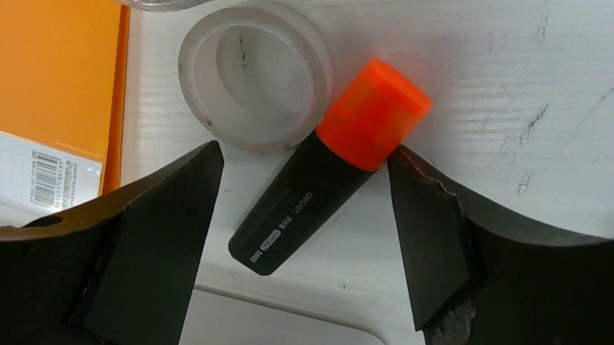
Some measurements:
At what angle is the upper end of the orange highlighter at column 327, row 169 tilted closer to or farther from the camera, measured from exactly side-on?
closer by 32°
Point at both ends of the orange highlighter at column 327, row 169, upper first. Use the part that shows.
column 406, row 77 and column 243, row 266
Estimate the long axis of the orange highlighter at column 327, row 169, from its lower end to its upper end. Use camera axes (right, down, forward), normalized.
(0.55, -0.65, -0.52)
